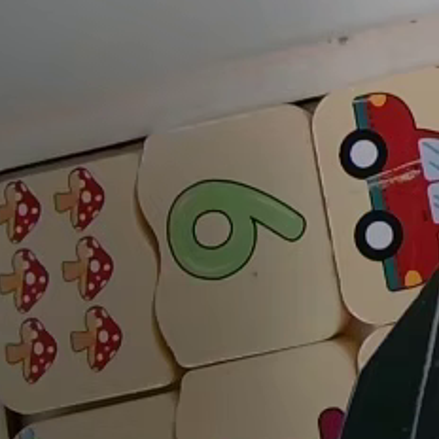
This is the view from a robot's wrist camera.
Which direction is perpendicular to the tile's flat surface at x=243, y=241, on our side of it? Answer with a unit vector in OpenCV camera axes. [-0.48, -0.02, -0.88]
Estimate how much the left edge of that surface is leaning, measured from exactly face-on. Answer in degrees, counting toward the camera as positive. -27
